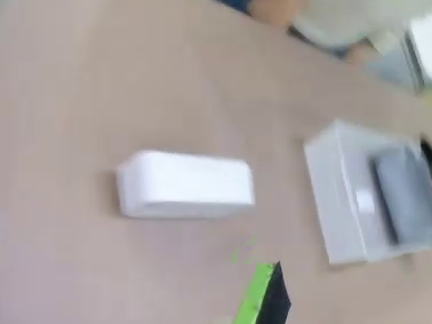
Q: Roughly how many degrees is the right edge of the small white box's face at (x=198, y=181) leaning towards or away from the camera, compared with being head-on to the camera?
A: Away from the camera by 36 degrees
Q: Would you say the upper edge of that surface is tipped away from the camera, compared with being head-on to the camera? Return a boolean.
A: True
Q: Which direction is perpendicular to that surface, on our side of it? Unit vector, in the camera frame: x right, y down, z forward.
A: x=0.60, y=-0.30, z=-0.75
